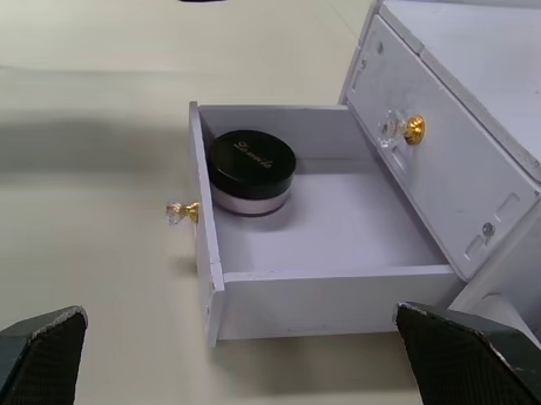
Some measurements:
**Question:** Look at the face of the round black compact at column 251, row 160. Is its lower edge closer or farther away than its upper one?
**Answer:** Closer.

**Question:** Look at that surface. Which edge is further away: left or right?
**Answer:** Right.

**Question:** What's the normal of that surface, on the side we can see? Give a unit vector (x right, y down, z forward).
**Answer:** [0.20, -0.70, -0.69]

